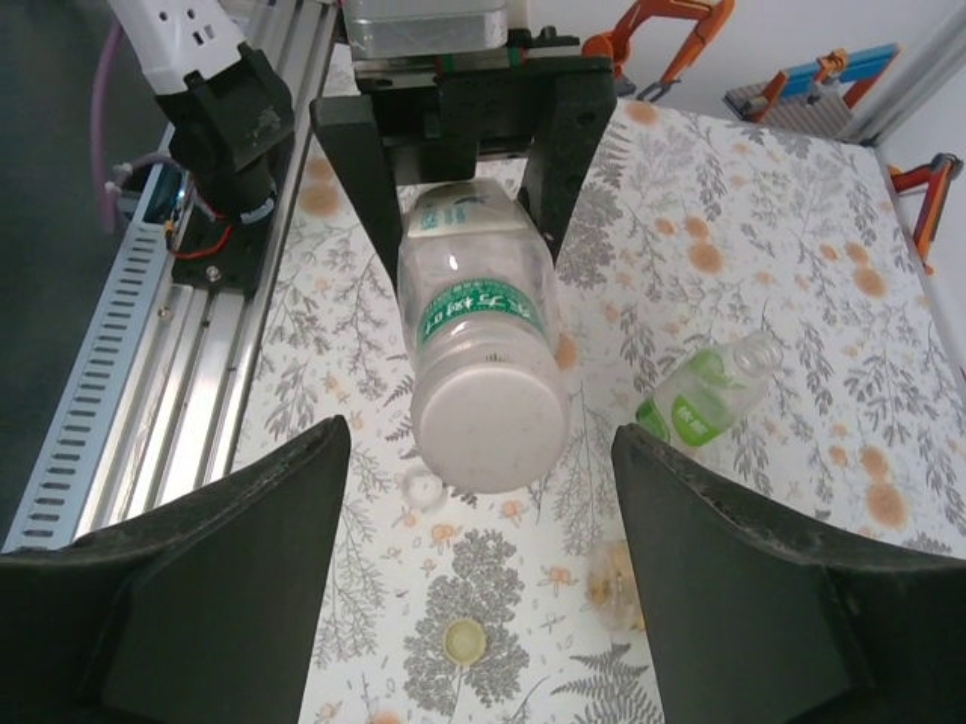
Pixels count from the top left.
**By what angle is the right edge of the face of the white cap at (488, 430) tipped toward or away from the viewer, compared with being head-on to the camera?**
9° away

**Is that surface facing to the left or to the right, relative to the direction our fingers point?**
Right

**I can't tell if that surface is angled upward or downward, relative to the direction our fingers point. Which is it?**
Up

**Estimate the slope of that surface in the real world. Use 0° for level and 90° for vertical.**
51°

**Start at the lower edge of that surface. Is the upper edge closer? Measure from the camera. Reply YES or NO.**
YES

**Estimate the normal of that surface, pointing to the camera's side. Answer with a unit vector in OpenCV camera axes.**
(0.13, 0.41, -0.90)

